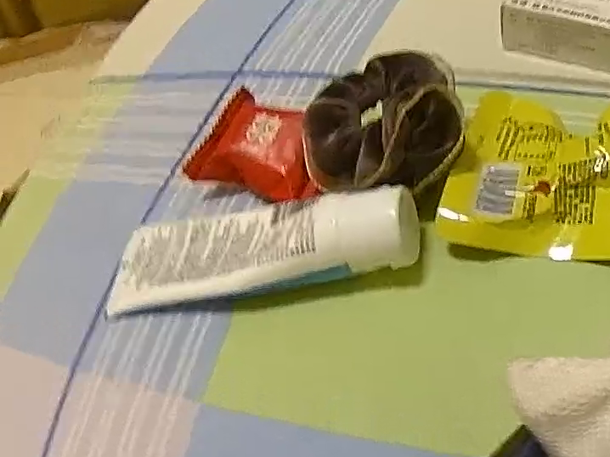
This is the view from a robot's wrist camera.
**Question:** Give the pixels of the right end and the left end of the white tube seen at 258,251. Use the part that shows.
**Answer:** 420,226 and 100,281

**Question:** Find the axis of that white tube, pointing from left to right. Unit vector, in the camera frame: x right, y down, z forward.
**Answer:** [0.84, -0.13, -0.53]

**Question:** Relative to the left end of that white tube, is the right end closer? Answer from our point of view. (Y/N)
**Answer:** Y

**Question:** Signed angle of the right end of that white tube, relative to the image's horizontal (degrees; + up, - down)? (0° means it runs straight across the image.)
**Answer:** 10

